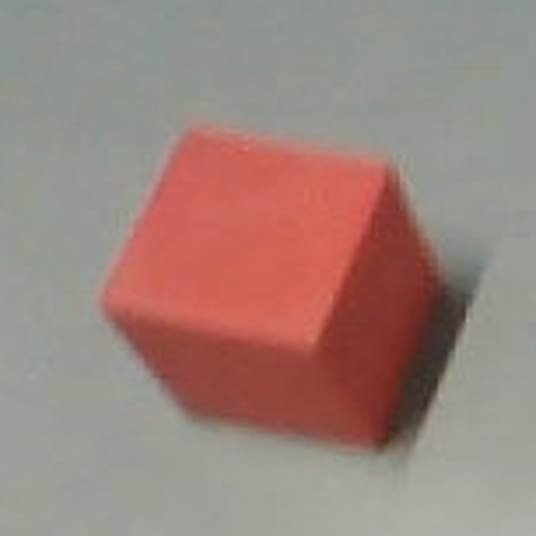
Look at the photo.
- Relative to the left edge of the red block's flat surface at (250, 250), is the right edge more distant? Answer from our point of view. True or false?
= False.
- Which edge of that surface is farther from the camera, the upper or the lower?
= Upper.
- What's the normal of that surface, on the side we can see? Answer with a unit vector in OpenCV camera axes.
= [-0.27, -0.61, -0.75]
